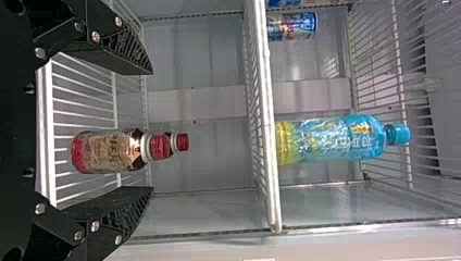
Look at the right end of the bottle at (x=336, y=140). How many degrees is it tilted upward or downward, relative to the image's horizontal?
up by 4°

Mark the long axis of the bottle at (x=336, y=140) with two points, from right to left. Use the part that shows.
(x=410, y=134) and (x=276, y=144)

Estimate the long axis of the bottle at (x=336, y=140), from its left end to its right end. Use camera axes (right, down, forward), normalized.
[1.00, -0.07, 0.01]

